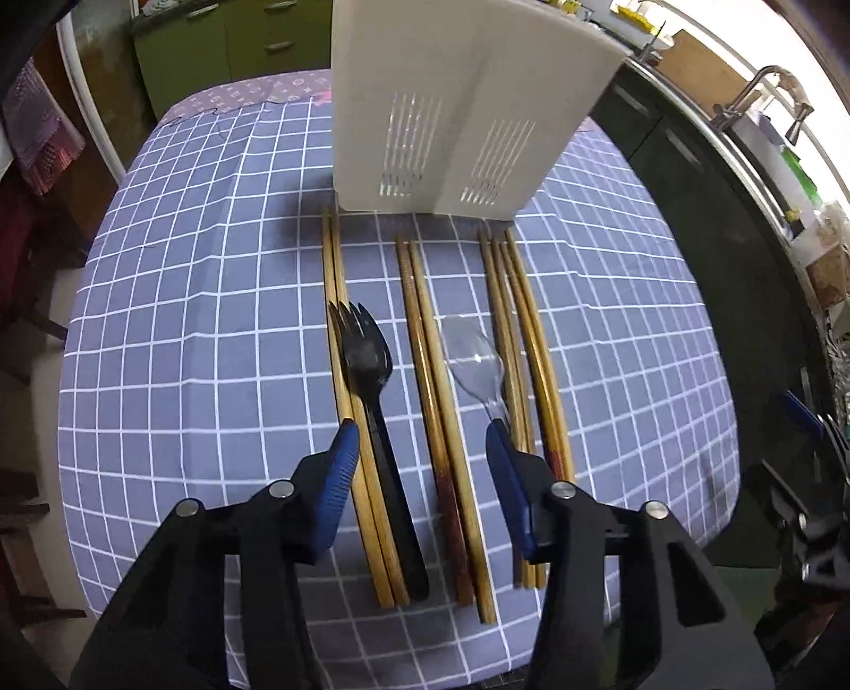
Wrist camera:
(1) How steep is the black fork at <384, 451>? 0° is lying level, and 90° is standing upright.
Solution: 1°
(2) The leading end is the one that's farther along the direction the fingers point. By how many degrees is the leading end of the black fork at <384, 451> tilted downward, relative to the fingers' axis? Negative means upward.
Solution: -58
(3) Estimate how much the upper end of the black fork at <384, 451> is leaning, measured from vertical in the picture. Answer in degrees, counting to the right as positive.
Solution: -12
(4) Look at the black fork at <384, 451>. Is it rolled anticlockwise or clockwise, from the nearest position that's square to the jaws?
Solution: anticlockwise
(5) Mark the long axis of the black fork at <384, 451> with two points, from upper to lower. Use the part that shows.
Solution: <355, 298> and <421, 600>
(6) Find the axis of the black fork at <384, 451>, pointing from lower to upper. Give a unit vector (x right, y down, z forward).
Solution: [-0.22, -0.93, 0.28]
